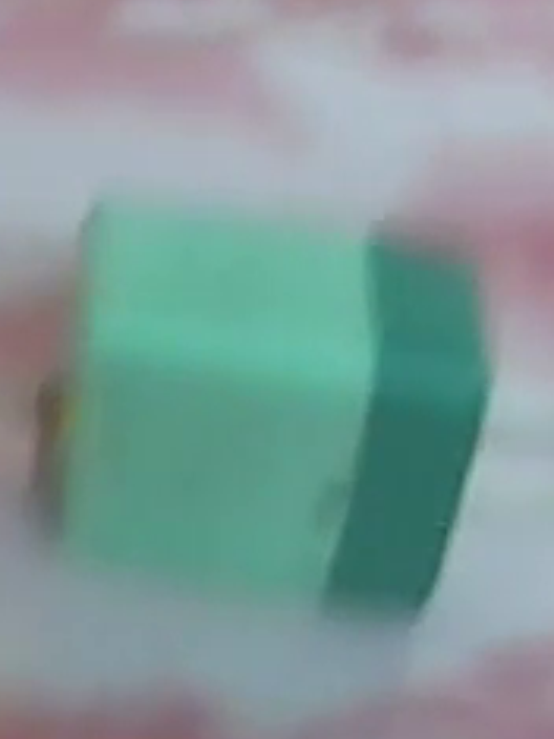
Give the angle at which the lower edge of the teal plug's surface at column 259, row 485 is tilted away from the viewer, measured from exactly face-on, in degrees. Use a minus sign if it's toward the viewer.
49
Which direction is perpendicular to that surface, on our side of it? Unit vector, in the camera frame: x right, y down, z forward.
x=-0.03, y=0.72, z=-0.69
